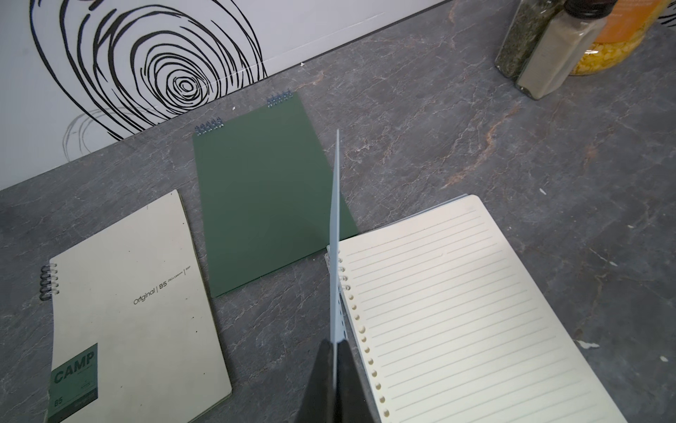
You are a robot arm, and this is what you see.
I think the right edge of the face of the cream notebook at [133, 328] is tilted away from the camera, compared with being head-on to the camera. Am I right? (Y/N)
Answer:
N
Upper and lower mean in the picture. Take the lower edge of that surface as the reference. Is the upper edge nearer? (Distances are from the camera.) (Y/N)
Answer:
N
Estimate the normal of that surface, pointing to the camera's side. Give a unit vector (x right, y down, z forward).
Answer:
[-0.13, -0.44, -0.89]
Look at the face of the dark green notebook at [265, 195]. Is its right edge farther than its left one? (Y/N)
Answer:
N
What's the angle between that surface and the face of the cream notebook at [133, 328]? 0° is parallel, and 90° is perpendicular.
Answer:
0 degrees
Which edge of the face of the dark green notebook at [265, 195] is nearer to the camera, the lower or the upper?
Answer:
lower
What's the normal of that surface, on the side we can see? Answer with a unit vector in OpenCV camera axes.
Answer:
[-0.12, -0.44, -0.89]
